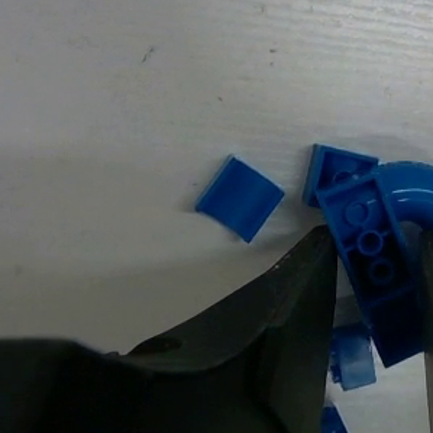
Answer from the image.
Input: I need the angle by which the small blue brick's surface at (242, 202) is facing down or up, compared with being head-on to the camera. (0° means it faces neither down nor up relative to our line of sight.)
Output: Down by 11°.
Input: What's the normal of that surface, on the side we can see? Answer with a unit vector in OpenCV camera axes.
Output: x=0.07, y=0.21, z=-0.98
